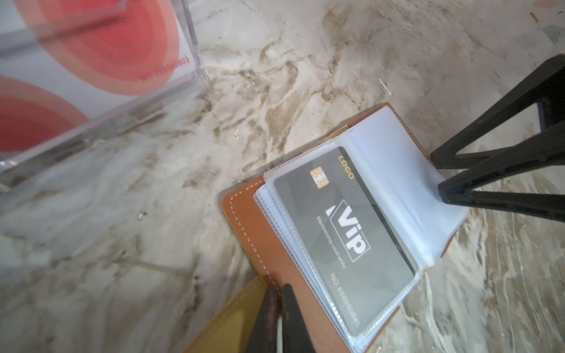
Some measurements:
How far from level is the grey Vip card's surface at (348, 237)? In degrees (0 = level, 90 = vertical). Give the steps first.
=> Normal (right, down, forward): [0.27, -0.32, -0.91]
Up: [0.31, -0.34, -0.89]
Result: 3 deg
